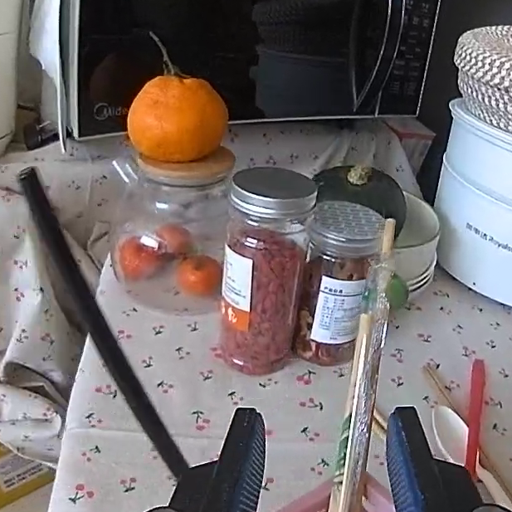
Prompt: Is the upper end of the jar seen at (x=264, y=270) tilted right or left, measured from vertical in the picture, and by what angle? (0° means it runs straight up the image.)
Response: Right by 5 deg

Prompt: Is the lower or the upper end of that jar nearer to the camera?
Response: The upper end

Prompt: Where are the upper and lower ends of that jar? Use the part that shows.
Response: (x=275, y=167) and (x=255, y=374)

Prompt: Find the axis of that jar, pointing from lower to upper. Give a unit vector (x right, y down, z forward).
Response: [0.07, -0.88, -0.46]

